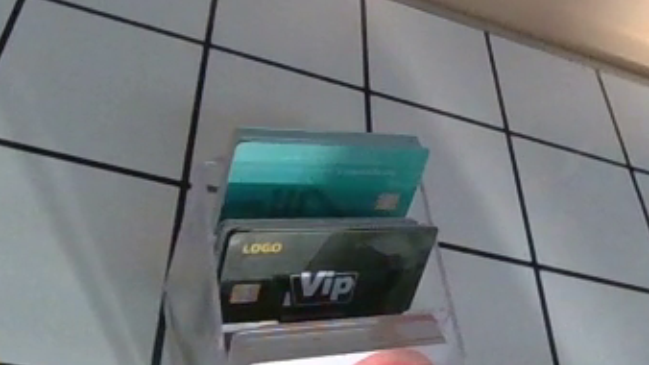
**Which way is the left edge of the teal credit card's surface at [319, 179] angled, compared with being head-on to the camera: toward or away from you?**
toward

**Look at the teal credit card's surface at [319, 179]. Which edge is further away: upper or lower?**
lower

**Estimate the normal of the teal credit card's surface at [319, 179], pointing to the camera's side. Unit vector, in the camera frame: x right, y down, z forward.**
(0.37, 0.52, -0.77)

